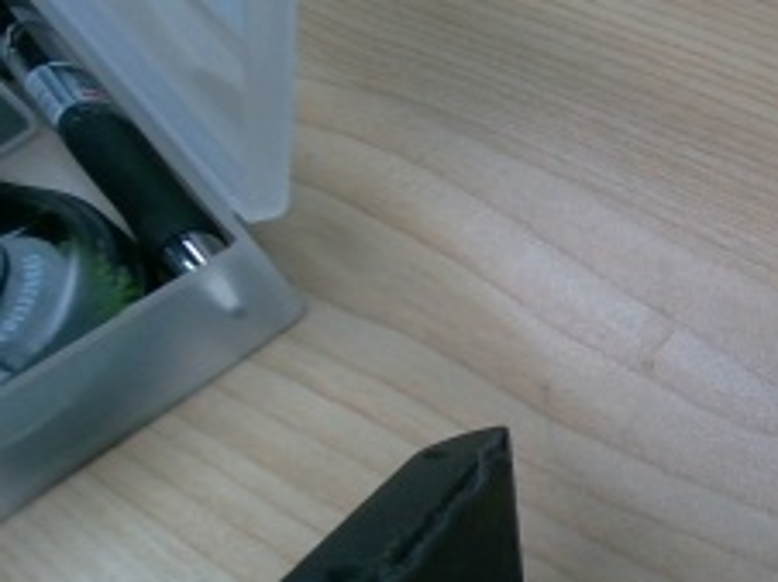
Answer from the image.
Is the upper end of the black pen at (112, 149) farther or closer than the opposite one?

Farther.

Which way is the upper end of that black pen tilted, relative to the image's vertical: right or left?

Left.

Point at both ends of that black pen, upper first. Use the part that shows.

(2, 5) and (198, 266)

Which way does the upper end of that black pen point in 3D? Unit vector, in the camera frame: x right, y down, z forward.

[-0.46, -0.60, 0.65]

